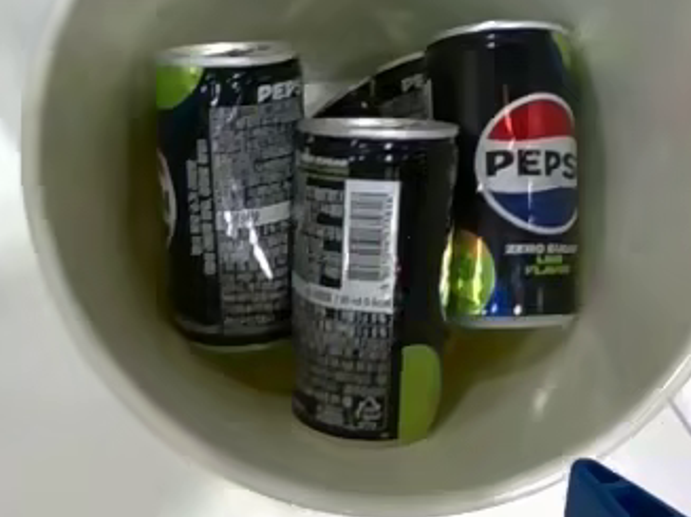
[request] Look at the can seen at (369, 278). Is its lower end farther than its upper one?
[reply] yes
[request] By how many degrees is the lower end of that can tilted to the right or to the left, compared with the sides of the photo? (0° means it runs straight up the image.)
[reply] to the left by 3 deg
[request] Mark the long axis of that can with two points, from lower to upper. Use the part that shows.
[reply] (360, 439) and (378, 118)
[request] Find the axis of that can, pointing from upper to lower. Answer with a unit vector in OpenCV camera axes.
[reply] x=-0.05, y=0.98, z=0.21
